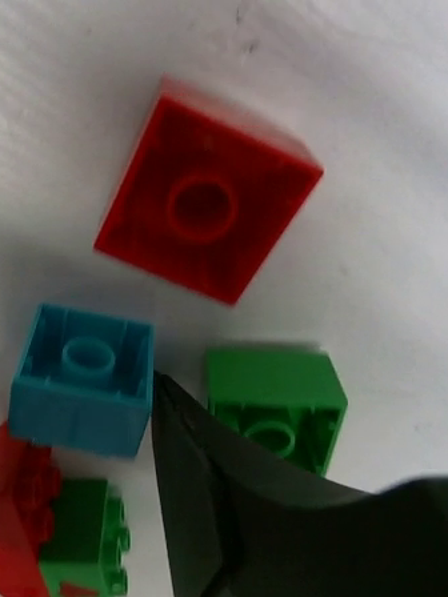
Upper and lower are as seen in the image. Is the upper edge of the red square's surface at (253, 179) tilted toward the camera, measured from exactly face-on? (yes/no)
yes

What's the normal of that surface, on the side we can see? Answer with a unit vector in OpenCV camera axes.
(0.01, 0.56, -0.83)

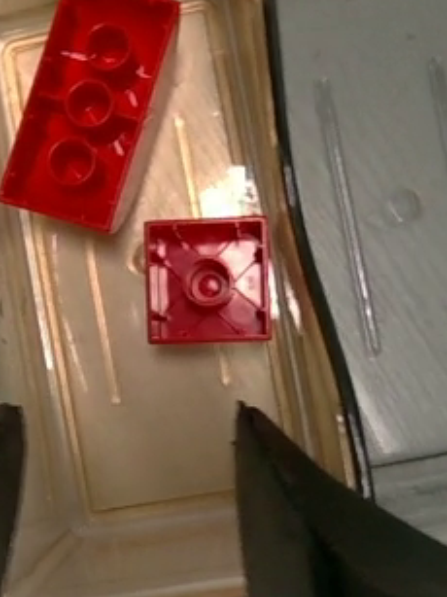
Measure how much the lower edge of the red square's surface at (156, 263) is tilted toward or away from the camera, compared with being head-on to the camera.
3° toward

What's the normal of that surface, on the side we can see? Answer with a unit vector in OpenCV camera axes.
(0.04, -0.01, -1.00)

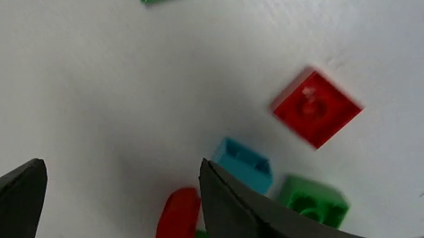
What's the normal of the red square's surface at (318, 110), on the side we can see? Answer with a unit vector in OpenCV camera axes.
(-0.12, 0.19, -0.97)

